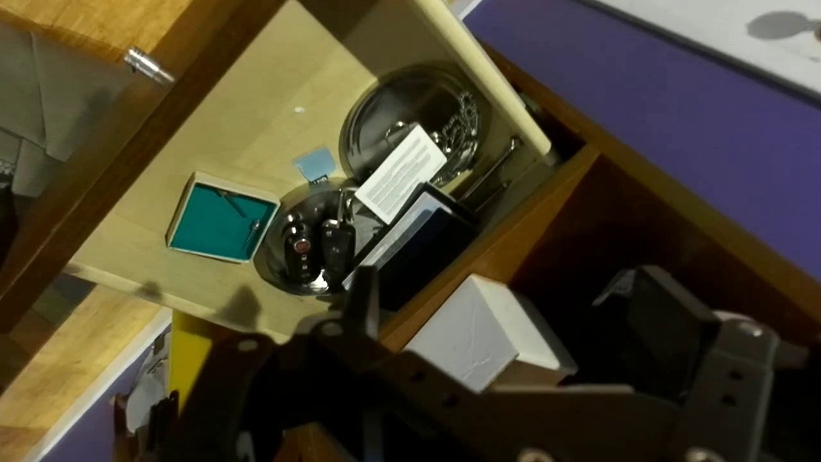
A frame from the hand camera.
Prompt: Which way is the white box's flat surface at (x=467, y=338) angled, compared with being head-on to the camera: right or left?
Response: left

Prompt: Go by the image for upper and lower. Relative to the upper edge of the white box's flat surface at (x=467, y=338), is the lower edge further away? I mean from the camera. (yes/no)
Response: no

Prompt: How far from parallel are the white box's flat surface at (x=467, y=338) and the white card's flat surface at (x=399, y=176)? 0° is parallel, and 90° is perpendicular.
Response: 88 deg

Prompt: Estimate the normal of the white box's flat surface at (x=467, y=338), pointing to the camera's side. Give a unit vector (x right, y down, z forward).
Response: (-0.74, -0.31, -0.59)

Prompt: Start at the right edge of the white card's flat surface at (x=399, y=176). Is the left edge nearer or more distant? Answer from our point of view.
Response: nearer

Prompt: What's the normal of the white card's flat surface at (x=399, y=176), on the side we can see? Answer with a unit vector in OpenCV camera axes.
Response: (0.47, 0.45, -0.76)

